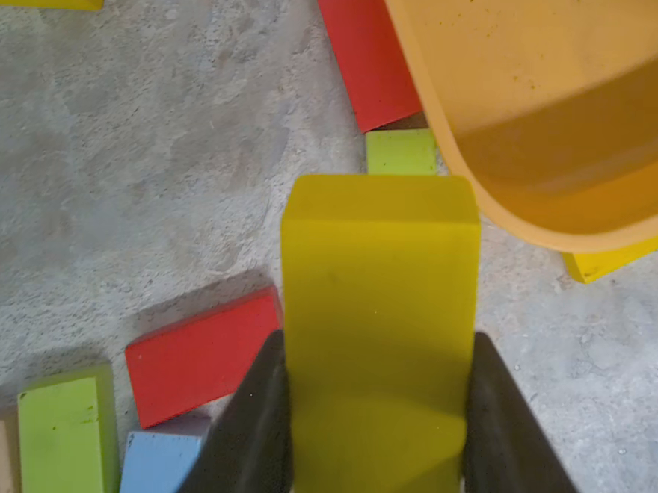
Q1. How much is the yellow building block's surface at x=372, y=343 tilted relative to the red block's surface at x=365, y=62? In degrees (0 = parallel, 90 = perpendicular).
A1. 19°.

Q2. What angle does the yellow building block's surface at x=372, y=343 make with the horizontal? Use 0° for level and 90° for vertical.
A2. 18°.

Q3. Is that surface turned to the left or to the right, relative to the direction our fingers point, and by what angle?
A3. 0°.

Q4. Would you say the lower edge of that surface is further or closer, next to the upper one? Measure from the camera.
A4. Further.

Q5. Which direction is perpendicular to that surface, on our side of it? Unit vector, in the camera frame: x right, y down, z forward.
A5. (-0.10, 0.46, -0.88)

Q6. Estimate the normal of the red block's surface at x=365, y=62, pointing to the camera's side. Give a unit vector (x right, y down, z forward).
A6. (-0.02, 0.16, -0.99)

